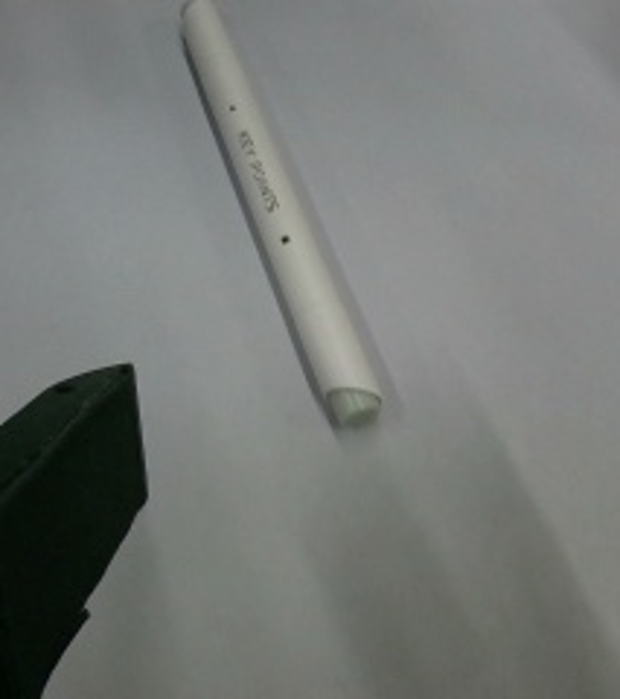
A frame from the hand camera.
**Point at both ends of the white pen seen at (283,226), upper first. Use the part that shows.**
(191,1) and (363,421)

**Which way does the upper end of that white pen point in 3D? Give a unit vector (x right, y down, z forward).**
x=-0.33, y=-0.85, z=0.42

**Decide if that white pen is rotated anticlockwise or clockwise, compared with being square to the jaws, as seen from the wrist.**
anticlockwise

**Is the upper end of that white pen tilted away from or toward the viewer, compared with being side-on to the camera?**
away

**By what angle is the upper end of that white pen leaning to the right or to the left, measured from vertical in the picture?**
left by 22°

